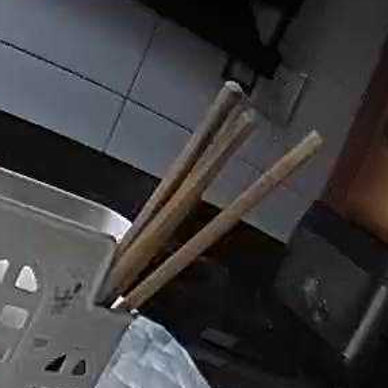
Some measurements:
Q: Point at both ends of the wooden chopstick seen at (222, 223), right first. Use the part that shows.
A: (320, 135) and (121, 311)
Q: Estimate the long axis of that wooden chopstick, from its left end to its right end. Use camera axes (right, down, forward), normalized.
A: (0.69, -0.63, -0.35)
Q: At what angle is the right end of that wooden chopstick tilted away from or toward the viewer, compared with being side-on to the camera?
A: toward by 21 degrees
